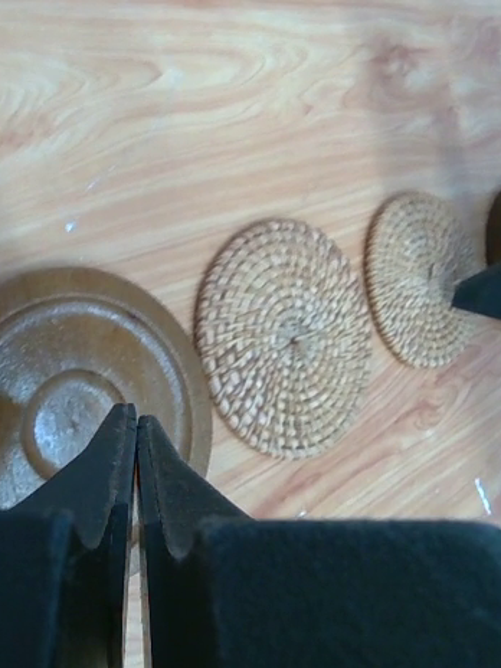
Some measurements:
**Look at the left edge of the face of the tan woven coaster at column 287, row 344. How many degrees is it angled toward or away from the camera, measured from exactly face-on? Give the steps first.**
Normal (right, down, forward): x=0.67, y=-0.08, z=-0.73
Result: 46 deg toward the camera

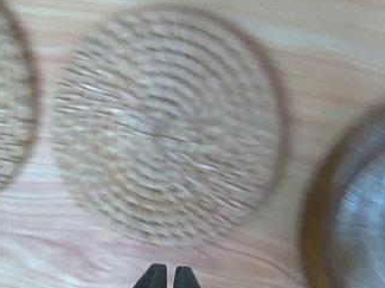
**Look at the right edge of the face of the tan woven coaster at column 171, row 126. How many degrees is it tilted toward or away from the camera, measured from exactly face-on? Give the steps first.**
Normal (right, down, forward): x=-0.26, y=0.10, z=-0.96
Result: 18 deg toward the camera

